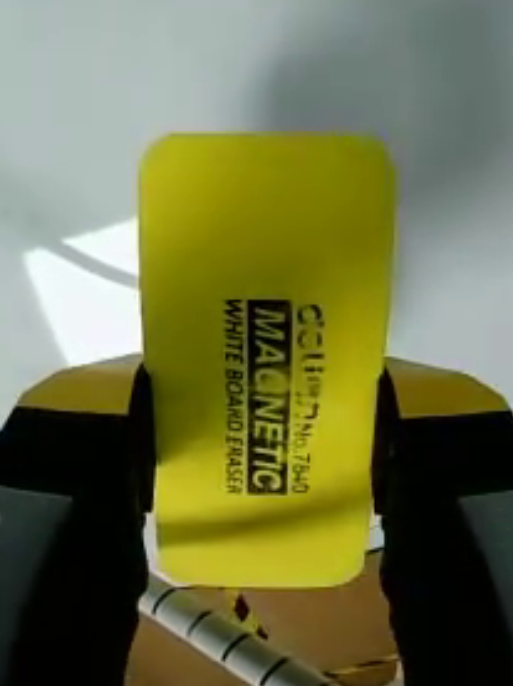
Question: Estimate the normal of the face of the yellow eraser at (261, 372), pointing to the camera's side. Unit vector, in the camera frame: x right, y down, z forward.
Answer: [-0.01, 0.30, -0.95]

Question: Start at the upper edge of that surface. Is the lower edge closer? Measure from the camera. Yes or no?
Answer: no

